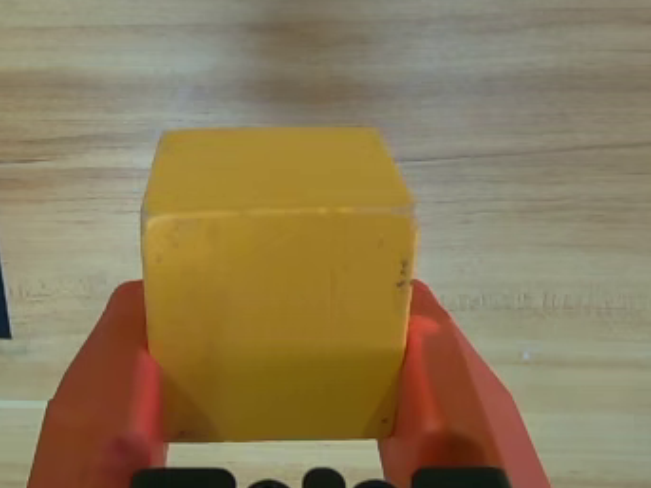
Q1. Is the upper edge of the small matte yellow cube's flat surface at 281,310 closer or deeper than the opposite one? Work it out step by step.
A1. Normal (right, down, forward): [0.10, 0.41, -0.91]
Result: closer

